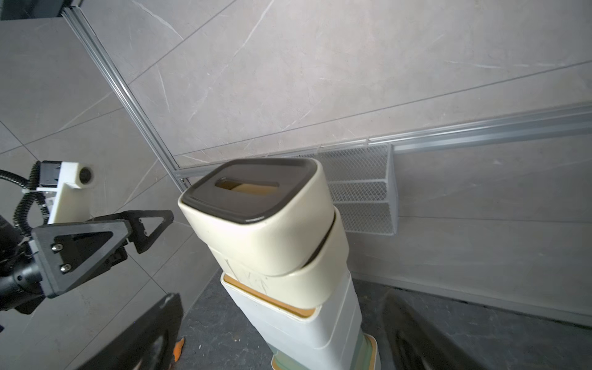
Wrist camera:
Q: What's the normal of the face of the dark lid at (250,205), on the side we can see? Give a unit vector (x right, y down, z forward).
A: x=-0.31, y=-0.81, z=-0.49
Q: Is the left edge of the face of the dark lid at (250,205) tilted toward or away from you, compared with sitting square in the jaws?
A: away
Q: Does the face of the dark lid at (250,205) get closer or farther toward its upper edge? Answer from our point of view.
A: farther
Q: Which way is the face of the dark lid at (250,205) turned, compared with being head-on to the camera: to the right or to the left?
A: left
